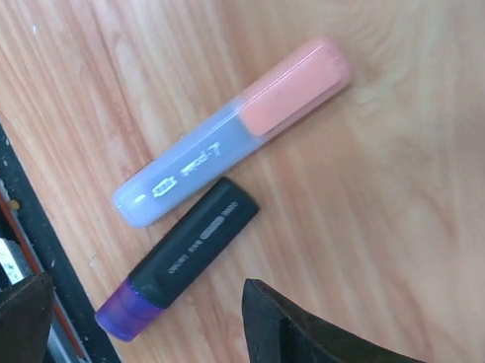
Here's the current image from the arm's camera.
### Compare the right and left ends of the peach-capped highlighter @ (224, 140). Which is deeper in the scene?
Left

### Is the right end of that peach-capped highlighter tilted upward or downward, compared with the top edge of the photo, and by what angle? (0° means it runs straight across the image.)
38 deg up

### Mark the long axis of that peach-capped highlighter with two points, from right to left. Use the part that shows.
(339, 50) and (124, 218)

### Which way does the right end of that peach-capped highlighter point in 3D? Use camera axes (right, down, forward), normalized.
[0.79, -0.57, -0.22]

